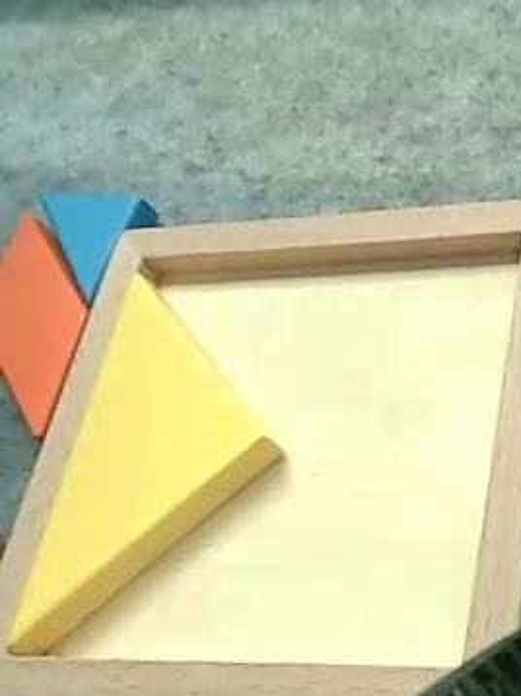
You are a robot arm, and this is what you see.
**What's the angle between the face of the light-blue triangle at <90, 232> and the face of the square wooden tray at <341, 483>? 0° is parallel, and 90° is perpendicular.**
1°

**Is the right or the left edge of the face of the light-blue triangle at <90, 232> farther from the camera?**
The left edge

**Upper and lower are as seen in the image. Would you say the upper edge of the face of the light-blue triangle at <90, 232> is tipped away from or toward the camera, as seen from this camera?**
Away from the camera

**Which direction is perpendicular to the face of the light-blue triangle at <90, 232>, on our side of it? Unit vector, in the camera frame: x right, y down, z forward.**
(-0.50, -0.49, -0.71)

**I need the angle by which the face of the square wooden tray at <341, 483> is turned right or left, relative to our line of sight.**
Left by 30°

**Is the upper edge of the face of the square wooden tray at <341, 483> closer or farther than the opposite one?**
Farther

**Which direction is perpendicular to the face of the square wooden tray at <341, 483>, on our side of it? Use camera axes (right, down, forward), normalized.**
(-0.50, -0.51, -0.70)

